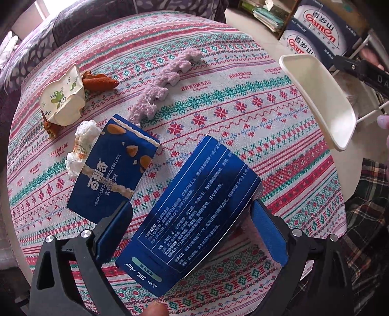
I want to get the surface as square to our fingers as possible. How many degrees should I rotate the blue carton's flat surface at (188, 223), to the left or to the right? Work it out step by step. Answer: Normal (right, down, forward): [-0.06, -0.17, -0.98]
Fingers: [-0.03, -0.25, 0.97]
Result: turn it right by 6°
